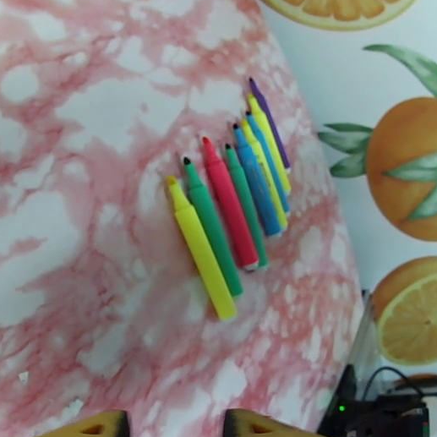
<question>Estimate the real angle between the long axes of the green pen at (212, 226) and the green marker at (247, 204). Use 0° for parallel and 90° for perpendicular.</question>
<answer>6 deg</answer>
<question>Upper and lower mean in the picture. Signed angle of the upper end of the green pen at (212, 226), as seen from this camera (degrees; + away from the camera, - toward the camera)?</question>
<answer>-7</answer>
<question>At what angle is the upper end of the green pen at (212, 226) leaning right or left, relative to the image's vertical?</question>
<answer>left by 21 deg</answer>
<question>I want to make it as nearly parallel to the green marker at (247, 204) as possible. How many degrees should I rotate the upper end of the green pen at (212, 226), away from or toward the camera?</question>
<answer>turn it away from the camera by 4 deg</answer>
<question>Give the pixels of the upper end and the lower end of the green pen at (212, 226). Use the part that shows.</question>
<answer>(184, 157) and (239, 295)</answer>
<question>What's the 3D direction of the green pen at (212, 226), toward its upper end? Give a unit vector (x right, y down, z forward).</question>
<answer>[-0.36, -0.93, -0.10]</answer>
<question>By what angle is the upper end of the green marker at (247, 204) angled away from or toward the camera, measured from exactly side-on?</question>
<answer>0 deg</answer>
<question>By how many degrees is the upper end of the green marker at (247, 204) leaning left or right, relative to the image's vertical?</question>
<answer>left by 18 deg</answer>
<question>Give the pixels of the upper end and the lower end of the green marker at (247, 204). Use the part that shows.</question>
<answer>(226, 144) and (266, 265)</answer>
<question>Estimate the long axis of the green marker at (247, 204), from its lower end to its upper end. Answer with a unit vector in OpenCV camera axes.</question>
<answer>[-0.31, -0.95, -0.02]</answer>
